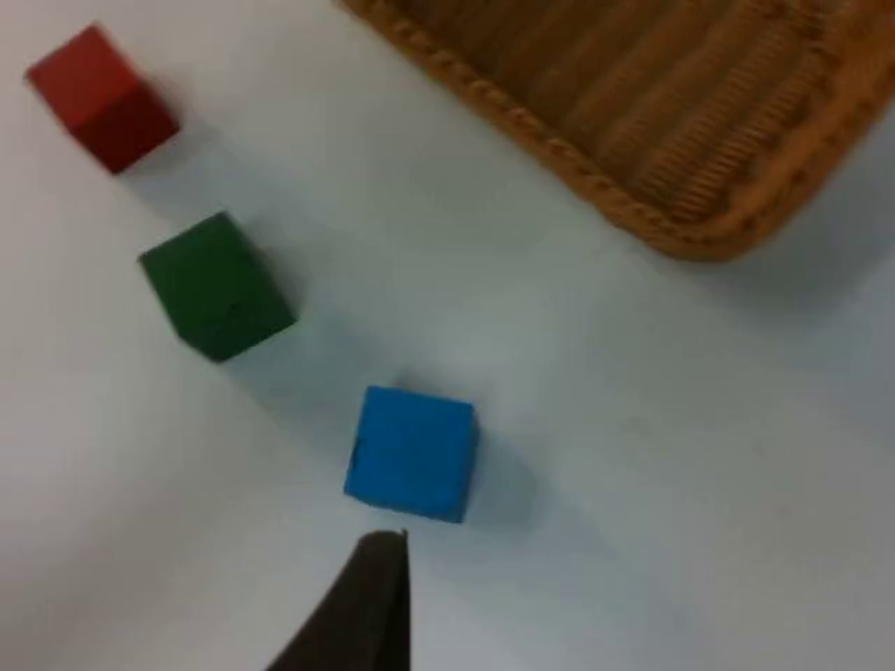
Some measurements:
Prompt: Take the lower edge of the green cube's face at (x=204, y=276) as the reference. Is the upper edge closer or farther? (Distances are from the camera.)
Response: Farther

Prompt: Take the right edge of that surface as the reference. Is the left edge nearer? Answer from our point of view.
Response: No

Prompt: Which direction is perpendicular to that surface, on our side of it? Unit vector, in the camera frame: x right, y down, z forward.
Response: x=-0.10, y=-0.29, z=-0.95

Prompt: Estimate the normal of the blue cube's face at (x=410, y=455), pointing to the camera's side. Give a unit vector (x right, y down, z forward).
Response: x=-0.08, y=-0.31, z=-0.95

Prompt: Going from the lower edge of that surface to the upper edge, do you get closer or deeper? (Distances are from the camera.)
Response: Deeper

